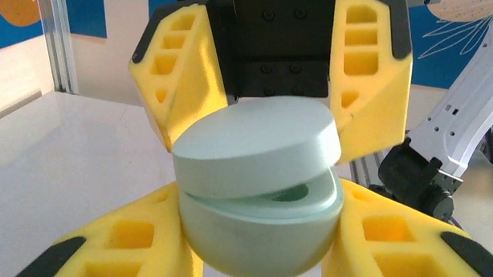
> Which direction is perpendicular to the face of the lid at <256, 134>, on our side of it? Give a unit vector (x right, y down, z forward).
(-0.19, -0.90, -0.39)
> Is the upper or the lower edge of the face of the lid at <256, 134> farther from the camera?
Upper.
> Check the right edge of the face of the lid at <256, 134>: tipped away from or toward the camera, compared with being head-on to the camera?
Toward.
